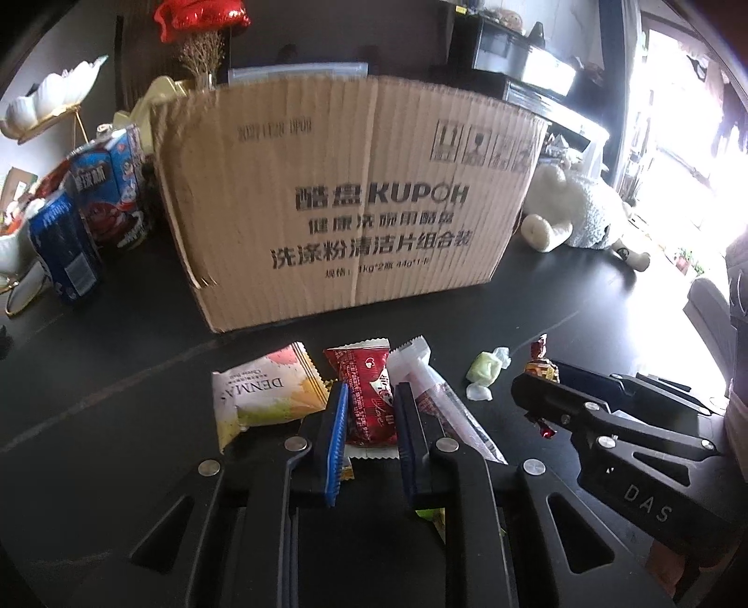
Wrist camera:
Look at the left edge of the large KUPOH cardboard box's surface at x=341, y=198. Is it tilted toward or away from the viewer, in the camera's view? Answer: Toward.
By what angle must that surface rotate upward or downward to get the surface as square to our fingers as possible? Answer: Turn it 35° up.
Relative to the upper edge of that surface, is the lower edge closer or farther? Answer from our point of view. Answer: Farther.
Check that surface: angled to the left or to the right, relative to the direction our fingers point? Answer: Right.
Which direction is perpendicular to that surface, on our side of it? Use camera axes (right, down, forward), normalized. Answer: (0.35, 0.70, -0.62)
